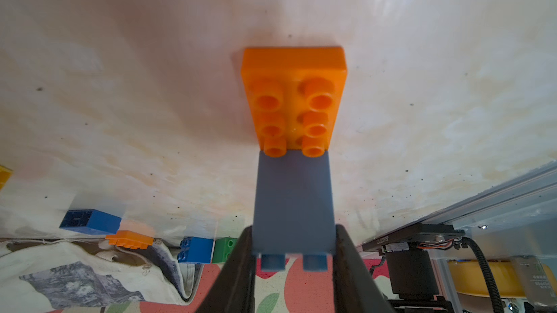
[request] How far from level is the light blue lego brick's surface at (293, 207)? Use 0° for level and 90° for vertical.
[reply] 87 deg
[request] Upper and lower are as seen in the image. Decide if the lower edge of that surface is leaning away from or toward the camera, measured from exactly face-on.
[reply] toward
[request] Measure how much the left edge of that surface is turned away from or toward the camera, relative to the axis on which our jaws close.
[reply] toward by 1 deg
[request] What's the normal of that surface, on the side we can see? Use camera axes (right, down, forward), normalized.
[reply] (-0.05, -0.36, -0.93)
